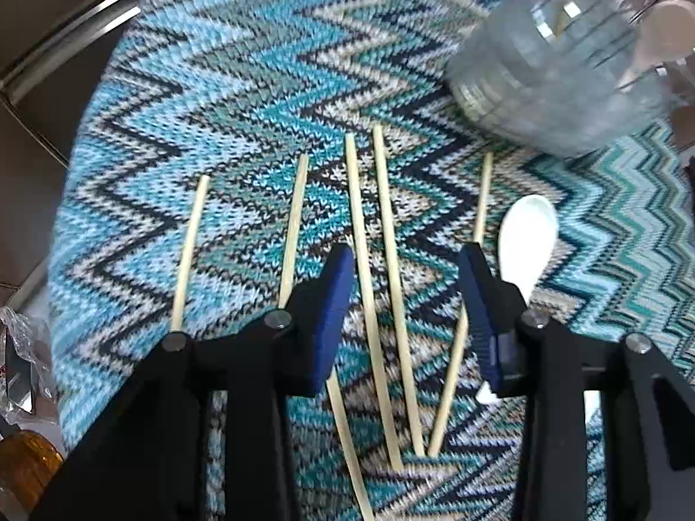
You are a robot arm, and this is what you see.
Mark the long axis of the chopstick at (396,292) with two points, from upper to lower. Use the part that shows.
(376,124) and (420,457)
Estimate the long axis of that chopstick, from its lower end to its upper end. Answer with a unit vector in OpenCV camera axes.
(-0.09, -0.99, 0.09)
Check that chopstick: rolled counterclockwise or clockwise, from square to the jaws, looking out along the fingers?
CCW
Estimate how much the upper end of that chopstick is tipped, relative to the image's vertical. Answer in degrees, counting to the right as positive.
-7
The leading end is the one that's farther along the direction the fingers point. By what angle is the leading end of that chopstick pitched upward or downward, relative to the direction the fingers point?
54° up
